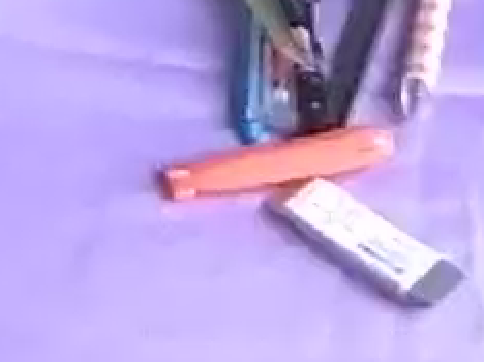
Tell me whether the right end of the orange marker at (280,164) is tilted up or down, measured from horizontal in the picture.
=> Up.
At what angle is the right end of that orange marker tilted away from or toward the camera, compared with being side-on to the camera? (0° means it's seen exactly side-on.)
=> 7° toward the camera.
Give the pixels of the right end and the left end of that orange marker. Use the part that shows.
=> (396,140) and (164,182)
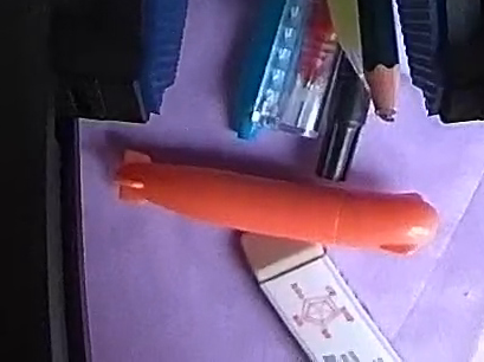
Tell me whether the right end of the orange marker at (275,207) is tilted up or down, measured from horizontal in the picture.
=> Down.
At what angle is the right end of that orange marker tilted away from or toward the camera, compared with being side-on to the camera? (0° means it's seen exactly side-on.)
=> 8° toward the camera.
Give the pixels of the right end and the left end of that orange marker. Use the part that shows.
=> (438,226) and (116,170)
